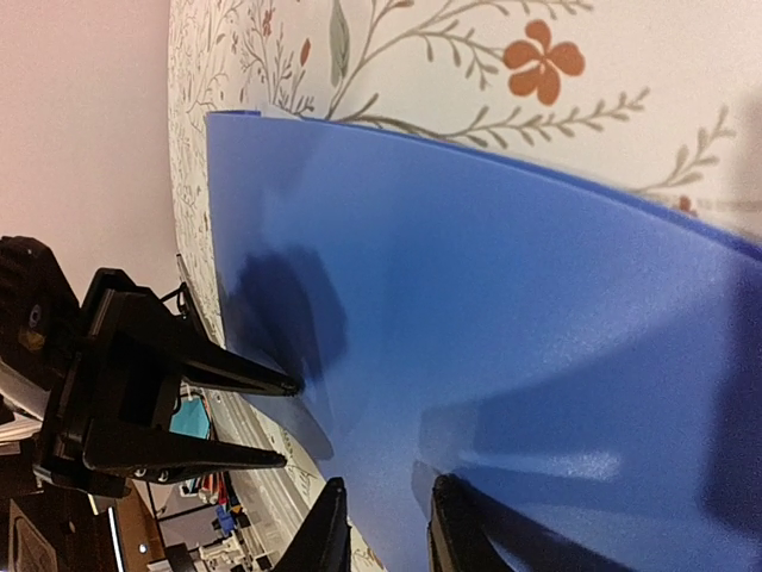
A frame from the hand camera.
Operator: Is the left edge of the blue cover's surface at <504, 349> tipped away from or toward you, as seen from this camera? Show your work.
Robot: Normal (right, down, forward): x=-0.82, y=0.22, z=-0.52
Result: away
